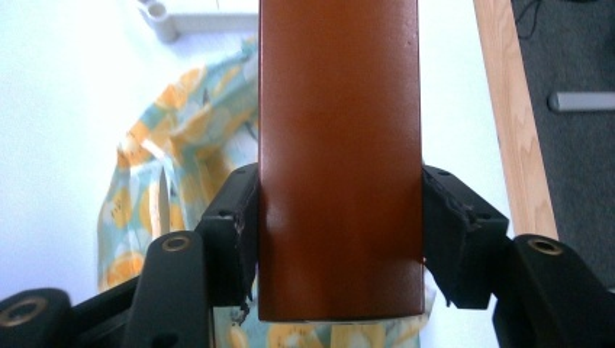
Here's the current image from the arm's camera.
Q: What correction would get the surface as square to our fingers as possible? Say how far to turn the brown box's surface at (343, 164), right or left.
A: 0°
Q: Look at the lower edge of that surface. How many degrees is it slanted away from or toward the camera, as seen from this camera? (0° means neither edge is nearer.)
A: 6° toward the camera
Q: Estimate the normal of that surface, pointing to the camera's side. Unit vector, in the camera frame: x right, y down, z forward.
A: x=0.01, y=-0.07, z=-1.00
